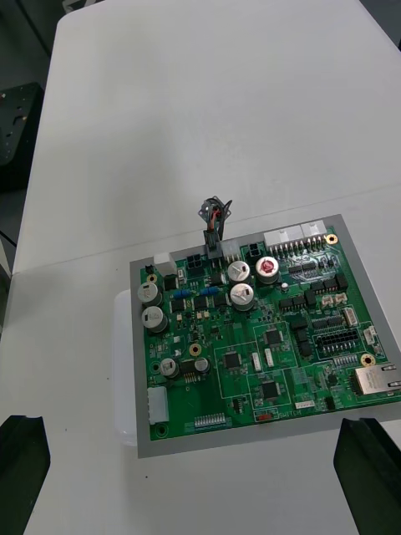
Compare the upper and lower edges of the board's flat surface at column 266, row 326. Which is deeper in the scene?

The upper edge

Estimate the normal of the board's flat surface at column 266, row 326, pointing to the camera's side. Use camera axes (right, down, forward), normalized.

x=-0.20, y=-0.43, z=-0.88

